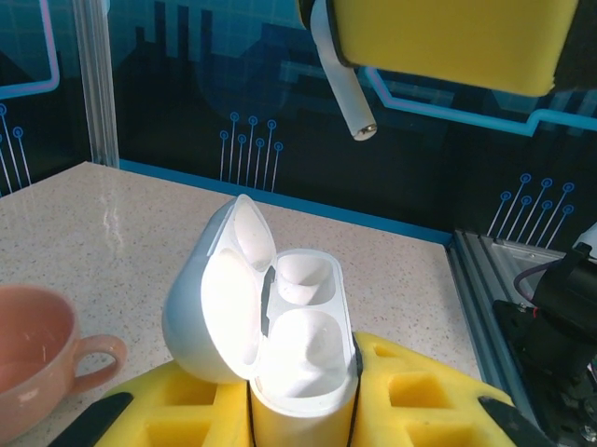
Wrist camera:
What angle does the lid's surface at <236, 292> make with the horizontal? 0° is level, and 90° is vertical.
54°.
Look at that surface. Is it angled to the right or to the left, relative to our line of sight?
To the right.
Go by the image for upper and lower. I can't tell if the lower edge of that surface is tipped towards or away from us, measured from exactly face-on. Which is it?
Towards us.
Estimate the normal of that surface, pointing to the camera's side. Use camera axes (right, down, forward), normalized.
x=0.89, y=-0.40, z=-0.21
